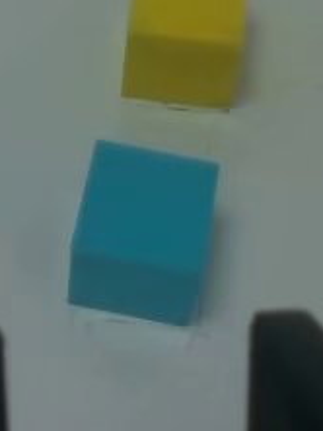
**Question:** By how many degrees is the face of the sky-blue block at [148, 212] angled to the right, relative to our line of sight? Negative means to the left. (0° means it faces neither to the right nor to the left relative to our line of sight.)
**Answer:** 3

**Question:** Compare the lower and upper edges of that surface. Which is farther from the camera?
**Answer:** upper

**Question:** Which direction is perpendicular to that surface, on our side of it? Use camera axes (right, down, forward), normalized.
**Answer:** (0.06, -0.48, -0.88)

